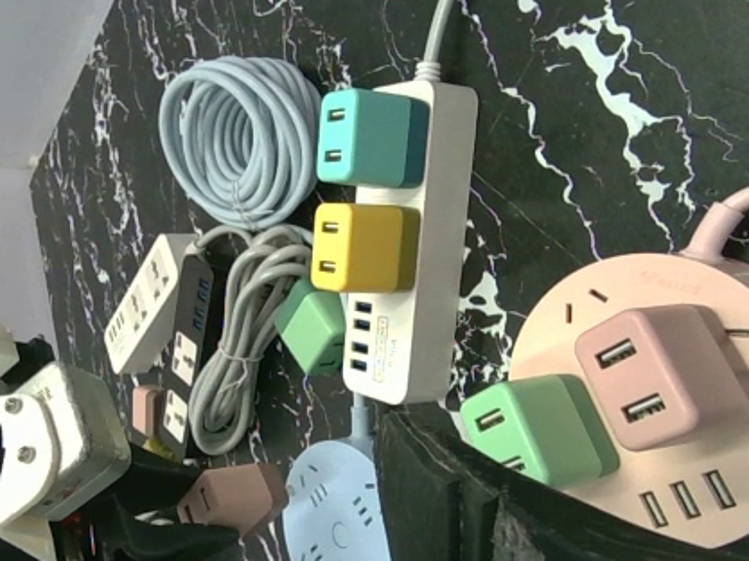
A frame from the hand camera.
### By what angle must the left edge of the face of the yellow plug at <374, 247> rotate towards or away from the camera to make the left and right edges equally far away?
turn it 38 deg away from the camera

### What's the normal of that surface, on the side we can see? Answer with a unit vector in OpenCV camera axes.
[0.62, 0.11, -0.78]

